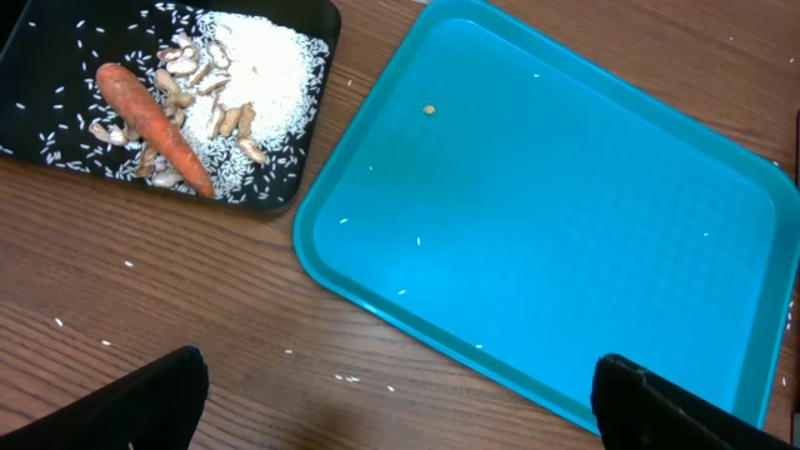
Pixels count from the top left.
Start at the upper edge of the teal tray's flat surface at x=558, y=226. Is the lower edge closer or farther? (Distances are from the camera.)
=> Closer
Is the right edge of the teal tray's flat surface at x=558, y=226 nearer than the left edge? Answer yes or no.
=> No
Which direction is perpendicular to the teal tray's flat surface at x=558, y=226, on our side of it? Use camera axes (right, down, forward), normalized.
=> x=0.14, y=-0.23, z=-0.96
